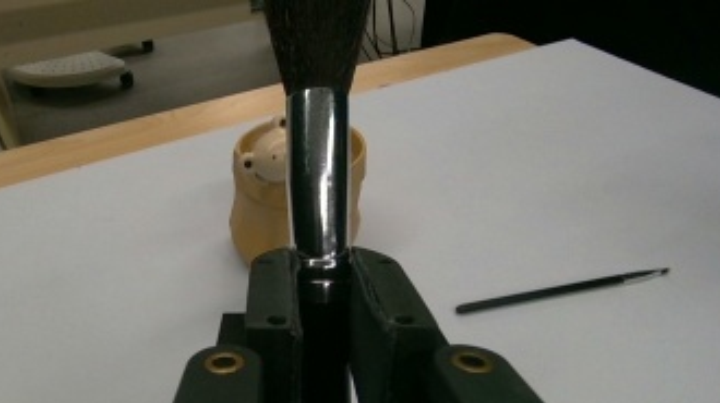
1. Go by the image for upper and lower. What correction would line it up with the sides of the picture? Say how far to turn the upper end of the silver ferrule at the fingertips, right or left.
turn it 3 deg right
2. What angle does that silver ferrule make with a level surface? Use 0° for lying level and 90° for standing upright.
47 deg
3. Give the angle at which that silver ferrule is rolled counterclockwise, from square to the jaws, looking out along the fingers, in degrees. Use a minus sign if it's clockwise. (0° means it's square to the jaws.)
4
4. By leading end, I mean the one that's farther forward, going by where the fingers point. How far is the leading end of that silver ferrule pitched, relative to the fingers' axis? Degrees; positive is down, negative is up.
-75
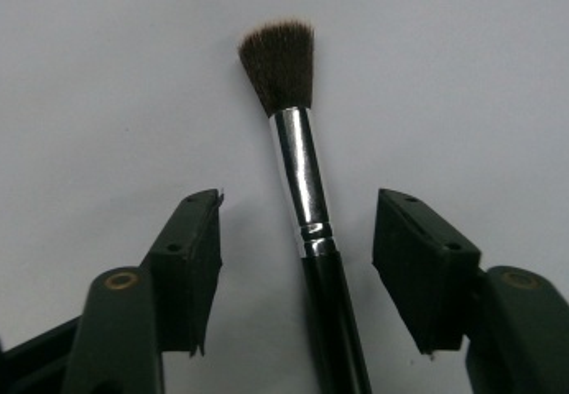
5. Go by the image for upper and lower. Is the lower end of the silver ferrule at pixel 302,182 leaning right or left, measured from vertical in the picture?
right
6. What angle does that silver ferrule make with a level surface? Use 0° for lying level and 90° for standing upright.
1 deg
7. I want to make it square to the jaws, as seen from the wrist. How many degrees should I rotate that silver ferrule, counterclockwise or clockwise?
turn it 11 deg clockwise
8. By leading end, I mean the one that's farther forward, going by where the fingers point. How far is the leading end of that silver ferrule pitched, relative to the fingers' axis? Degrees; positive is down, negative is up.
-62
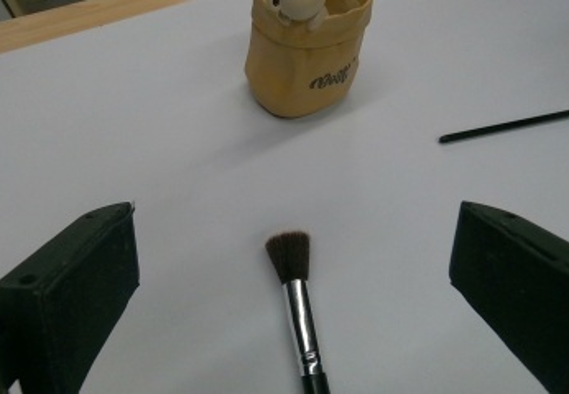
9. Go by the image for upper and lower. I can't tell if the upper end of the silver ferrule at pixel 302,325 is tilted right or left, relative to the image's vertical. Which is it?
left
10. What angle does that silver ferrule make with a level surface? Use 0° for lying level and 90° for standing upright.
4 deg
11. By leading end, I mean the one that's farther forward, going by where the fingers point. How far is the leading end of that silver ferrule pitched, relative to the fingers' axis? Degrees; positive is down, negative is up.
-42
